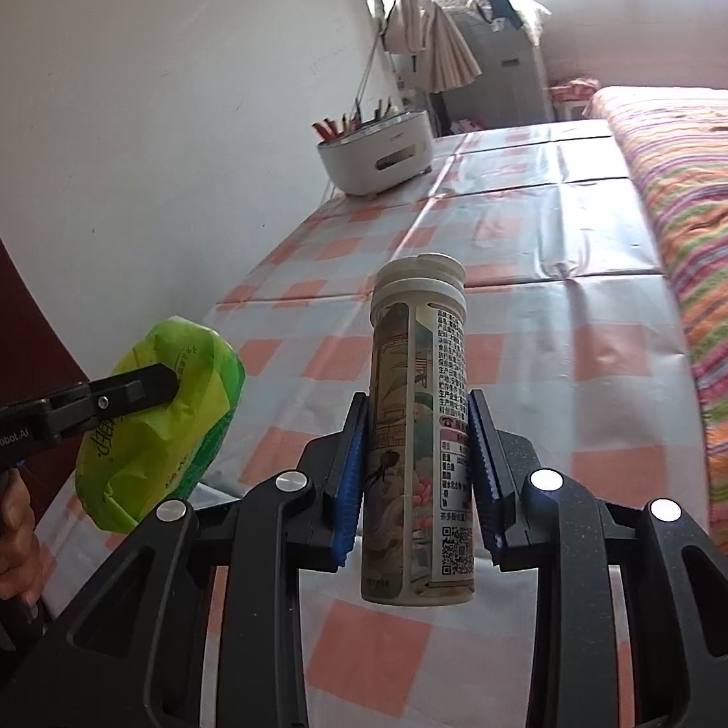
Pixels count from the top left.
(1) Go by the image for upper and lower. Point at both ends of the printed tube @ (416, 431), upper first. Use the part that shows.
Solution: (419, 252) and (413, 607)
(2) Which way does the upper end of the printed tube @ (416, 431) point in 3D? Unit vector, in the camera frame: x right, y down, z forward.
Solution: x=0.09, y=-0.88, z=0.47
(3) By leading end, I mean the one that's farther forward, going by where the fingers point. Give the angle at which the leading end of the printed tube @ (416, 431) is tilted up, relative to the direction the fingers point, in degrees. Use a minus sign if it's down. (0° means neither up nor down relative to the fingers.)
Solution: 39
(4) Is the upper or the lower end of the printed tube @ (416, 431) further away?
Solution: Upper
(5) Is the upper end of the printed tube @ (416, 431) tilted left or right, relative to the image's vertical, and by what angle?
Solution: 1° right
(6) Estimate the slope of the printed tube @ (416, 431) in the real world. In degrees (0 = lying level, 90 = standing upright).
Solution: 17°
